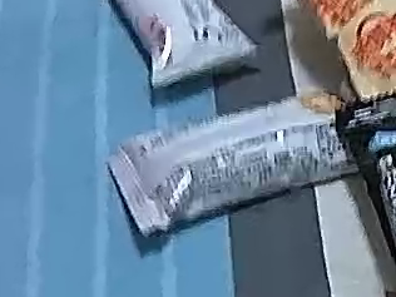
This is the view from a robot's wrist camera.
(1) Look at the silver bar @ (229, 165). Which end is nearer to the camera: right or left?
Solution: The left end.
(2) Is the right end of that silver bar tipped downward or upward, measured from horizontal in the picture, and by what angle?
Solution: 17° upward.
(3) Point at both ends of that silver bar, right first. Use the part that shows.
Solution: (343, 132) and (117, 201)
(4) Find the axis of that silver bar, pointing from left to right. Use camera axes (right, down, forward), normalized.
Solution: x=0.92, y=-0.27, z=0.29
